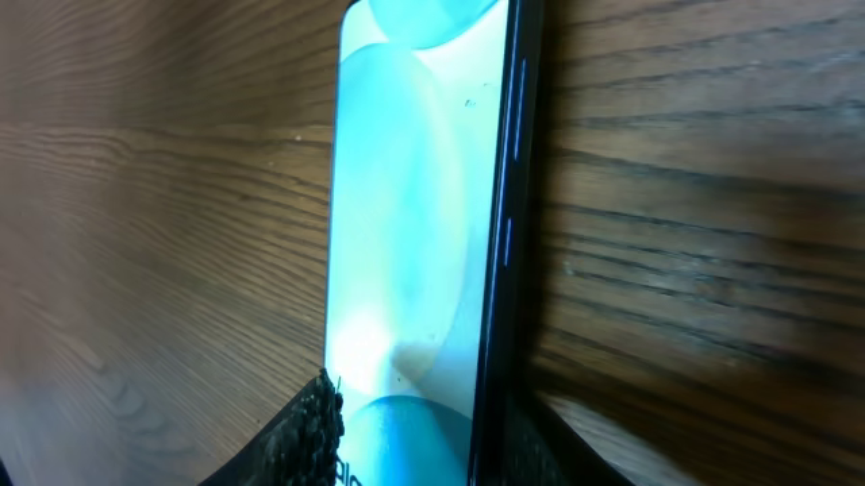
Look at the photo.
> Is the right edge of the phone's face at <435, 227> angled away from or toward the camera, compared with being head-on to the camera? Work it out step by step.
Normal (right, down, forward): x=-0.58, y=0.01, z=-0.81
Result: Toward the camera.
